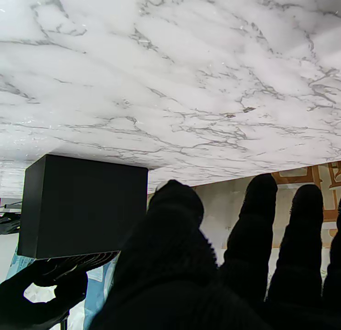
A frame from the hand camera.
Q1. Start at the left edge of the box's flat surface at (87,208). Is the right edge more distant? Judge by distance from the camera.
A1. yes

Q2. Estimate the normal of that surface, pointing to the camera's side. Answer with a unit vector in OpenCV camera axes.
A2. (0.49, -0.14, -0.86)

